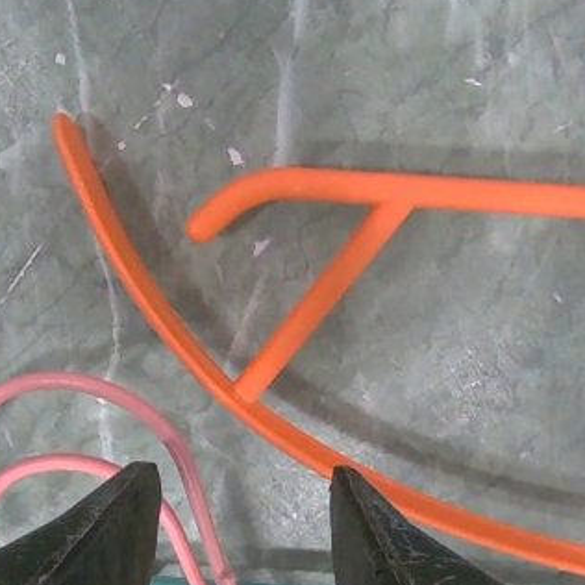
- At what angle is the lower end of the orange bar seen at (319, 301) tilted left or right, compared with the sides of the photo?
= left by 39 degrees
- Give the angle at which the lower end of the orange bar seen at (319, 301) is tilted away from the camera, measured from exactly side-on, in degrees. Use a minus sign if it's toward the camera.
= 12
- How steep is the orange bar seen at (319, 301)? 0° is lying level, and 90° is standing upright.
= 0 degrees
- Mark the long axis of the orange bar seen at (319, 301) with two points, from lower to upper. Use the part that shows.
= (240, 398) and (400, 200)
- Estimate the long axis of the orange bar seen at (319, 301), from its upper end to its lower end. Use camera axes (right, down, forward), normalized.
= x=-0.61, y=0.76, z=0.21
